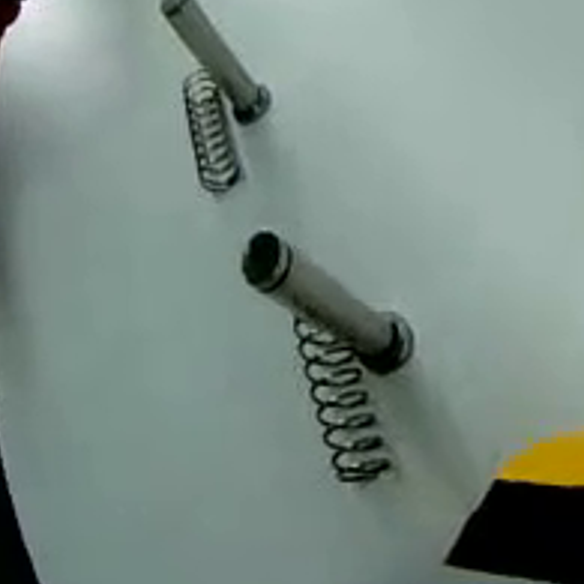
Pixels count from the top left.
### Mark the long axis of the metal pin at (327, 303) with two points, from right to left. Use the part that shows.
(410, 357) and (247, 245)

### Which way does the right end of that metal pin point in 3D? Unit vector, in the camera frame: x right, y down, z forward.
(0.54, 0.33, 0.78)

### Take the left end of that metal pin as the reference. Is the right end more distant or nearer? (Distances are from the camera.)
More distant.

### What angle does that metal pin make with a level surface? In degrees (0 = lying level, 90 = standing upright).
89 degrees.

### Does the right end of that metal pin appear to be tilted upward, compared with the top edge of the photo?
No.

